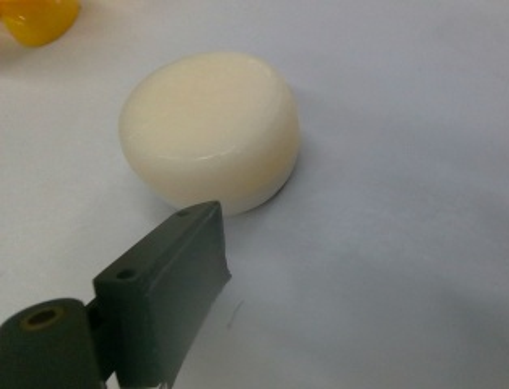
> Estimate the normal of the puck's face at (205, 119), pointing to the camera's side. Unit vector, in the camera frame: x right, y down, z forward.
[-0.21, -0.48, -0.85]
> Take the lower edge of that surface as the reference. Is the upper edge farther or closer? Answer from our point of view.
farther
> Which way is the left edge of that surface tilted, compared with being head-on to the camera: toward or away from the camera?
away
